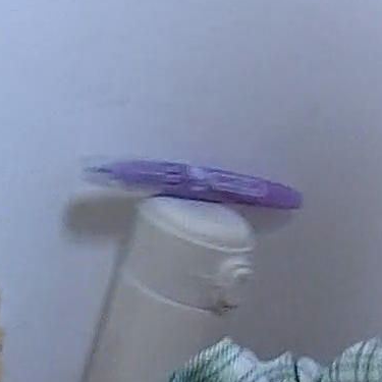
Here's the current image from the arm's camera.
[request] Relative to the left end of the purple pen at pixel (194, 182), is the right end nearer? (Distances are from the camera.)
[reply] No.
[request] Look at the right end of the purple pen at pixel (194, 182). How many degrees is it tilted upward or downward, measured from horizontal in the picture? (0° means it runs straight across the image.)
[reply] 7 degrees downward.
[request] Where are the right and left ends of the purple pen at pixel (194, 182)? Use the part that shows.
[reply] (302, 200) and (85, 171)
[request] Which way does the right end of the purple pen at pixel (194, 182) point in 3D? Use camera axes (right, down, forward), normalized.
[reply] x=0.83, y=0.06, z=0.55
